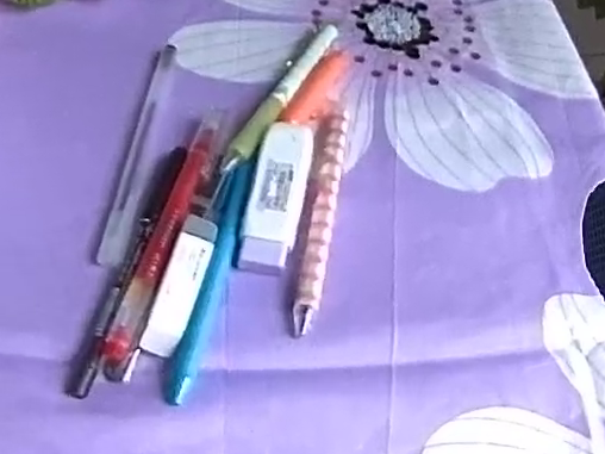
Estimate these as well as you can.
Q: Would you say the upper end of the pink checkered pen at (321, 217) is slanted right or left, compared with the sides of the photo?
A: Right
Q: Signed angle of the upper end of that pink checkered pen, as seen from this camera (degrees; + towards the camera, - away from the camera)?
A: -36
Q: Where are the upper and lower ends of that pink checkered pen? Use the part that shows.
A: (339, 97) and (302, 337)
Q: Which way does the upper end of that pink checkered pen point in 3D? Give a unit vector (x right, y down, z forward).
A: x=0.14, y=-0.81, z=0.56
